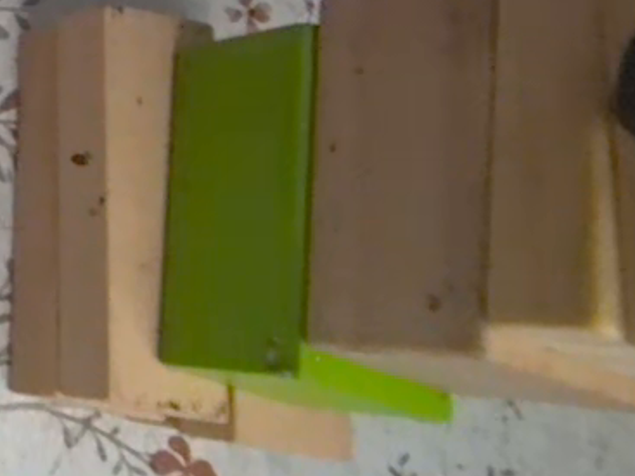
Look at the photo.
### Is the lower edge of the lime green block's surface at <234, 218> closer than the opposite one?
Yes.

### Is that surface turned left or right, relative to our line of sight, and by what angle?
46° left.

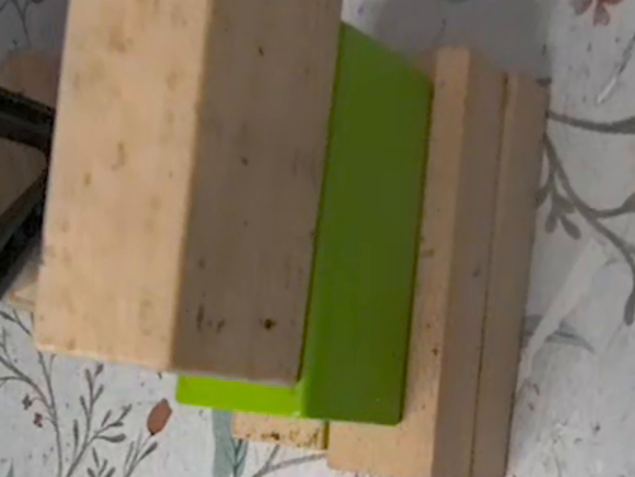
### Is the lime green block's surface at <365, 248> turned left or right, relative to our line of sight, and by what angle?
52° right.

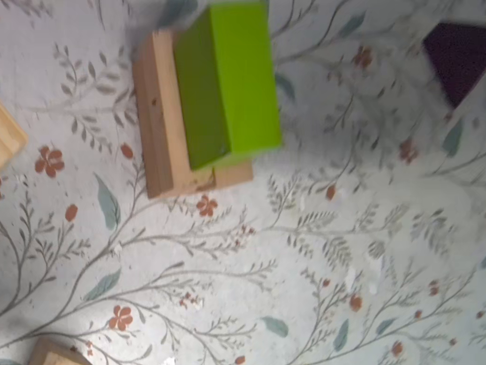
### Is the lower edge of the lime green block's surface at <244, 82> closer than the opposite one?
Yes.

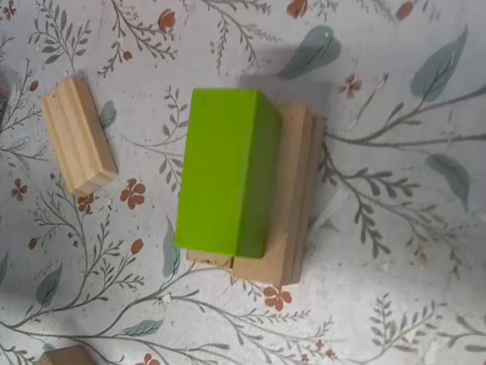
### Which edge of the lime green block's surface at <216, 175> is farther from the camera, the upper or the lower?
Upper.

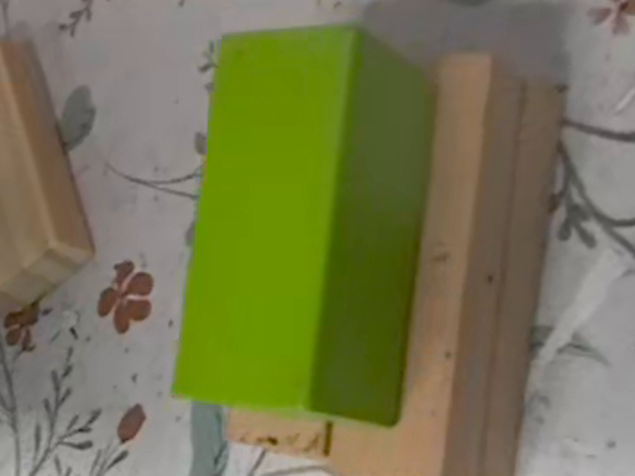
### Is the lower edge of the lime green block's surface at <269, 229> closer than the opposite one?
Yes.

